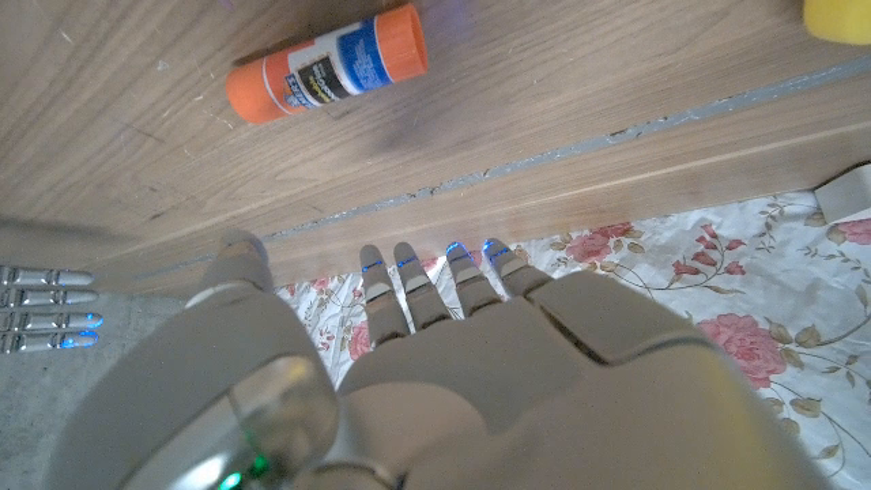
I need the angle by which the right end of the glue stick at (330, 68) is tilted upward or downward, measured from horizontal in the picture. 18 deg upward
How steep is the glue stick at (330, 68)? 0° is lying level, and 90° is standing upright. 0 deg
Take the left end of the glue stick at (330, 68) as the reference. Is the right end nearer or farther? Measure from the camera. Nearer
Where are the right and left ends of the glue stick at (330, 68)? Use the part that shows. (423, 38) and (229, 100)
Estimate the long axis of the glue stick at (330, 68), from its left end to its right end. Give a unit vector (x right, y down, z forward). [0.96, -0.12, -0.24]
